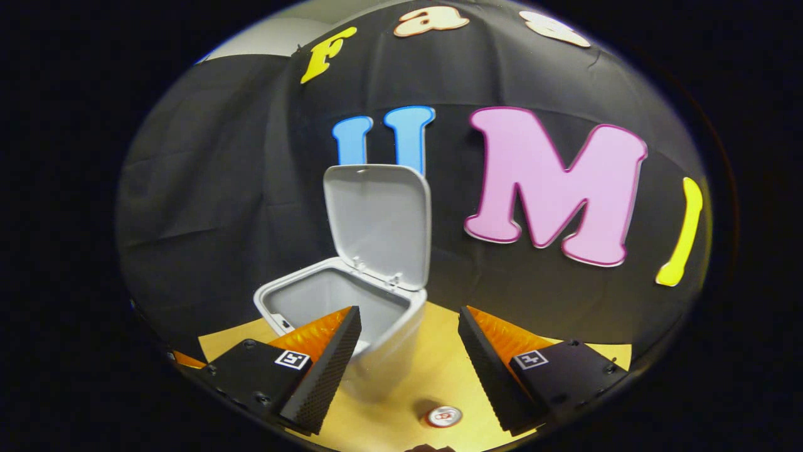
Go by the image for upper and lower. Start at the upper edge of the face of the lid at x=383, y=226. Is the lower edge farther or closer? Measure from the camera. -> Farther.
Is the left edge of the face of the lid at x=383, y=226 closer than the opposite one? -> No.
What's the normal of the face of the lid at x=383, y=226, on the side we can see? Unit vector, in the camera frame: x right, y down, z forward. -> x=-0.55, y=0.29, z=-0.78
